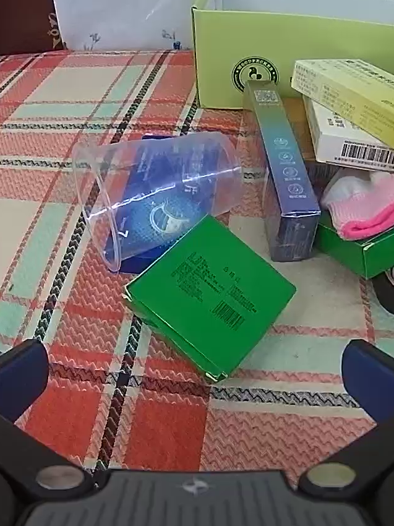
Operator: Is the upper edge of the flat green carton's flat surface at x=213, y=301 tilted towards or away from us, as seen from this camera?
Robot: Away.
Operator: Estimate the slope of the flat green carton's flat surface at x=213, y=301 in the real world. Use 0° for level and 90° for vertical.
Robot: 20 degrees.
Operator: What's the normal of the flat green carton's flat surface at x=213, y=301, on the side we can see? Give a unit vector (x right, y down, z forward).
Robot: (0.21, -0.43, -0.88)
